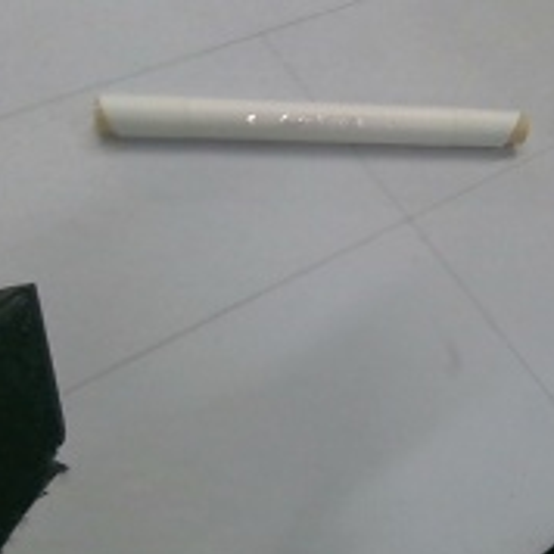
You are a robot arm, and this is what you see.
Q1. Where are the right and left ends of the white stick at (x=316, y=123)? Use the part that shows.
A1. (x=527, y=130) and (x=99, y=116)

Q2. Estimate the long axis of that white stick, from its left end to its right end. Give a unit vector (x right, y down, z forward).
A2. x=0.99, y=-0.02, z=0.13

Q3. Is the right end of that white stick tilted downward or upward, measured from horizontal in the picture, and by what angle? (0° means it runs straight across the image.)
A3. 2° down

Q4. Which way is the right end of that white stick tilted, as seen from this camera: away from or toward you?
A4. away

